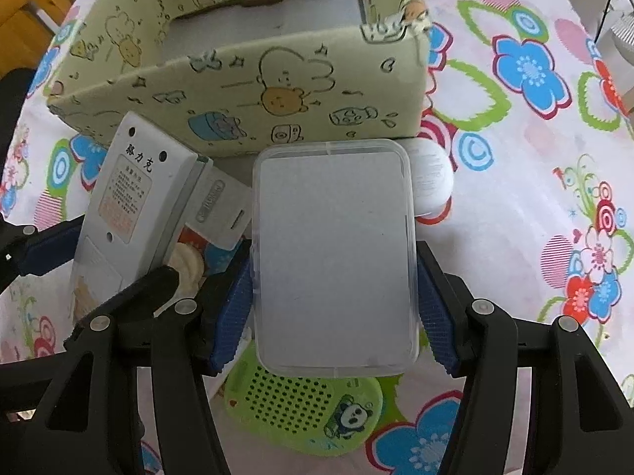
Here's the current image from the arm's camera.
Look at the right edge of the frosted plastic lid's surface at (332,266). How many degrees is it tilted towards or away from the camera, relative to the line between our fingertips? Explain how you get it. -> Normal (right, down, forward): [-0.15, -0.04, -0.99]
Line between the fingertips: [1.00, 0.01, -0.05]
Result: 6 degrees towards
